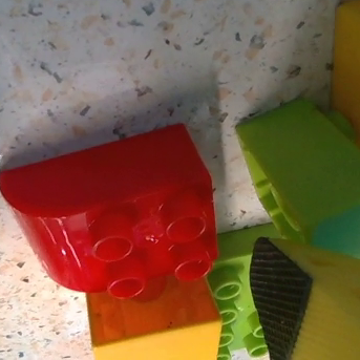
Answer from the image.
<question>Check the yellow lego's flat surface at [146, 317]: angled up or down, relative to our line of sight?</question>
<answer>Up.</answer>
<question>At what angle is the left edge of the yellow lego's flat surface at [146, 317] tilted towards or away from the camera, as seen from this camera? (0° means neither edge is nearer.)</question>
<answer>4 degrees towards.</answer>
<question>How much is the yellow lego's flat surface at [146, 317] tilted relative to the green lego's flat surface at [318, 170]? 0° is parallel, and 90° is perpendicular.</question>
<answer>15 degrees.</answer>
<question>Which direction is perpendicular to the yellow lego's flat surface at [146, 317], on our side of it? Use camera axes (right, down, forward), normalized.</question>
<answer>(0.13, -0.53, -0.84)</answer>
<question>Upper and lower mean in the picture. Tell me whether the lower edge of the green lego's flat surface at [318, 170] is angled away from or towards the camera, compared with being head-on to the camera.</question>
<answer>Towards.</answer>
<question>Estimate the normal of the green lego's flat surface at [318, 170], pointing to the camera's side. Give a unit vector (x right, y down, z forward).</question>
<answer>(-0.14, -0.49, -0.86)</answer>
